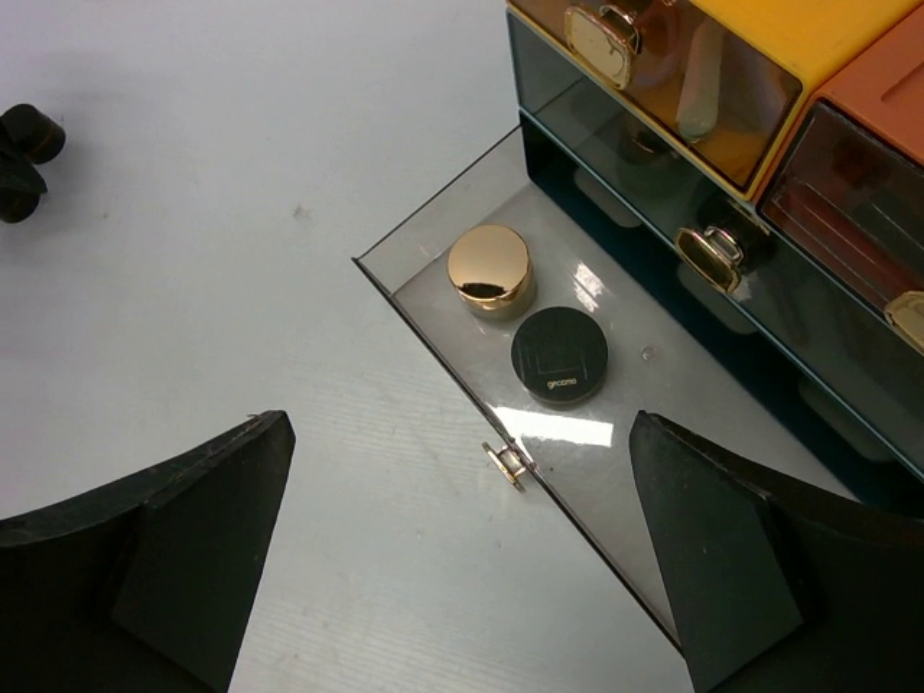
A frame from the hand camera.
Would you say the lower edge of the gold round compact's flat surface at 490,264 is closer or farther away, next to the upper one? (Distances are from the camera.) closer
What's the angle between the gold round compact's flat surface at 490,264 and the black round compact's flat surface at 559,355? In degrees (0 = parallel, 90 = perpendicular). 2 deg
